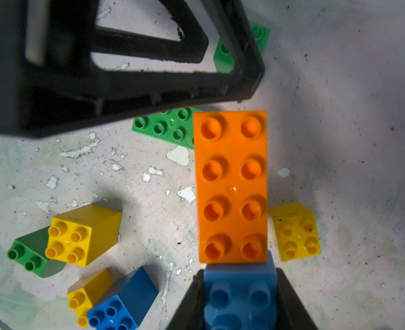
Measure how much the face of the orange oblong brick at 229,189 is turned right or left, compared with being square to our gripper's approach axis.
2° right
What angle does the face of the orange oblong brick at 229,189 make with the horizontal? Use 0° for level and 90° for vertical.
2°
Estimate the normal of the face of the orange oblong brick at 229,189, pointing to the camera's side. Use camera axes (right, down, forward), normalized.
x=-0.15, y=0.03, z=-0.99
